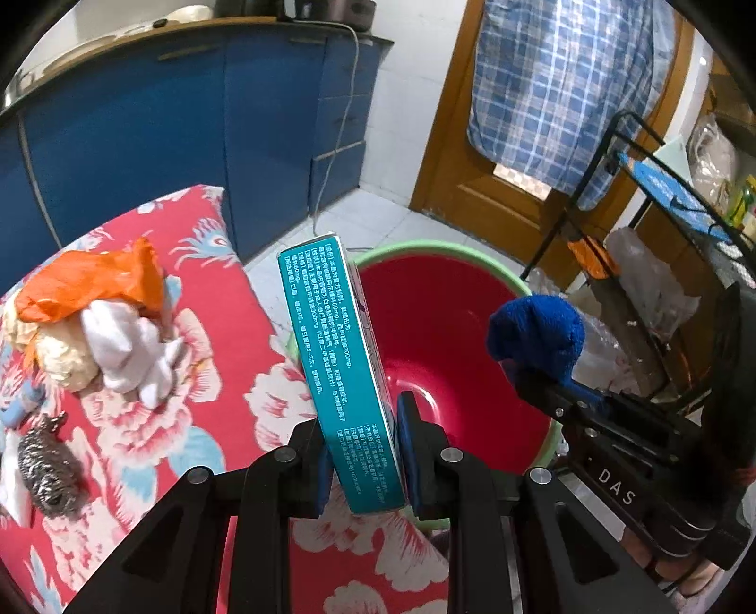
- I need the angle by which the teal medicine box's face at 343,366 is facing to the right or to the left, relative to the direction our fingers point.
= Left by 3°
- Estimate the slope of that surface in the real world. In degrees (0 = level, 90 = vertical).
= 40°
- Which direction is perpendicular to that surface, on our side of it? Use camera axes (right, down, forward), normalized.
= x=-0.01, y=-0.02, z=-1.00
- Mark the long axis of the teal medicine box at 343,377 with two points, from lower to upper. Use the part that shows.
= 381,514 and 312,238
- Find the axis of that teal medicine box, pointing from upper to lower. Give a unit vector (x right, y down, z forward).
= x=0.22, y=0.97, z=-0.03
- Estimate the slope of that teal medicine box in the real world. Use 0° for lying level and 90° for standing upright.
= 34°
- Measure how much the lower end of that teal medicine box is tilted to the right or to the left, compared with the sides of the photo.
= Right by 14°
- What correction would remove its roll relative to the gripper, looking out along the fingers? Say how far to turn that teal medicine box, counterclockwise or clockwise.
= Turn it CW by 14°
